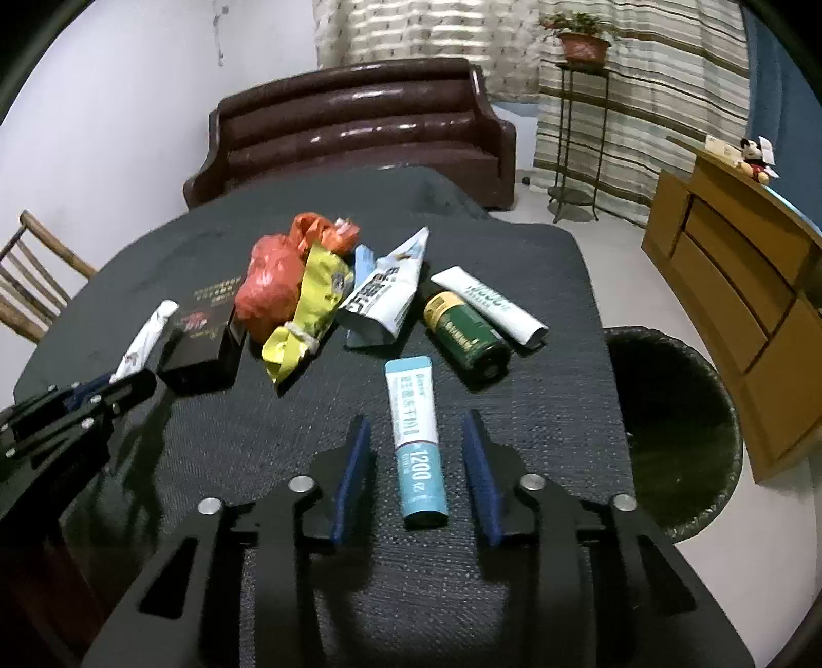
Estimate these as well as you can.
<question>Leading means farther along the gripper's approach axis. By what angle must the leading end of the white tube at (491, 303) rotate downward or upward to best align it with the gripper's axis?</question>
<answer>turn it 20° down</answer>
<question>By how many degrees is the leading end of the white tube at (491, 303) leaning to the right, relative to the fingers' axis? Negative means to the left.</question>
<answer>-25</answer>
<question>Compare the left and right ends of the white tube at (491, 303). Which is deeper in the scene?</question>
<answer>left</answer>
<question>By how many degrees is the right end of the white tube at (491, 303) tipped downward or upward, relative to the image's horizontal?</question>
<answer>36° down</answer>
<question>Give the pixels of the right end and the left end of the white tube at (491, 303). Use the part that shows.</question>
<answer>(542, 343) and (438, 266)</answer>
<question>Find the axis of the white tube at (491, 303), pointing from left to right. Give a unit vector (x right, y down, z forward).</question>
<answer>(0.39, 0.49, -0.78)</answer>
